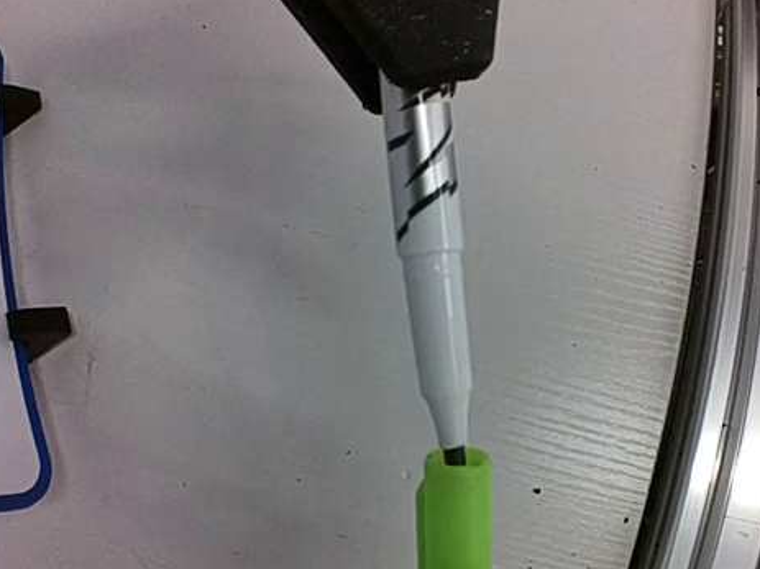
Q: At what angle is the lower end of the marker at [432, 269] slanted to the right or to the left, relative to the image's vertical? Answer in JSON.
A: {"direction": "right", "degrees": 6}
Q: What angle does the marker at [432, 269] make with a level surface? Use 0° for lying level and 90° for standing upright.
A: 26°
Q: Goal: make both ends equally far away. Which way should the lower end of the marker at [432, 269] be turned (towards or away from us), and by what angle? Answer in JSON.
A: {"turn": "towards", "degrees": 7}
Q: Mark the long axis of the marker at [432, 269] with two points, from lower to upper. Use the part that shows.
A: [456, 465] and [411, 72]
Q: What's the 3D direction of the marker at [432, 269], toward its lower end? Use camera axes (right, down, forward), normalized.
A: (0.13, 0.98, 0.12)
